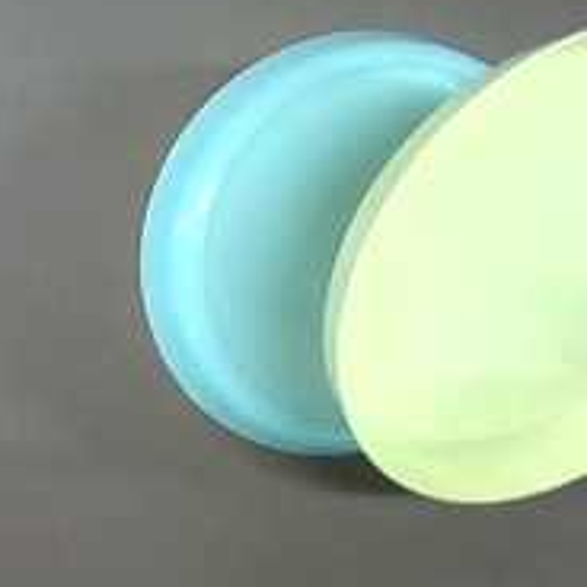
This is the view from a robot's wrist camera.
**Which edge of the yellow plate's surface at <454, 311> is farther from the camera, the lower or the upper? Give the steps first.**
Normal (right, down, forward): [0.49, 0.18, -0.85]
Result: lower

